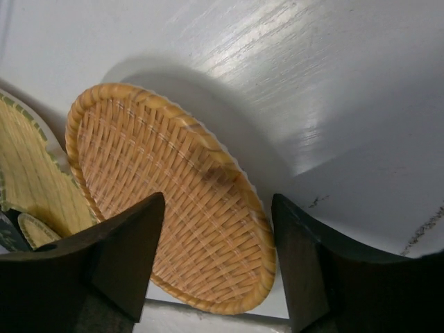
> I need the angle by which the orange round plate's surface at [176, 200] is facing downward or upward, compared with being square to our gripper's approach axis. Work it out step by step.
Normal (right, down, forward): x=-0.51, y=0.49, z=-0.70
Fingers: x=0.02, y=-0.77, z=0.64
Result: 16 degrees up
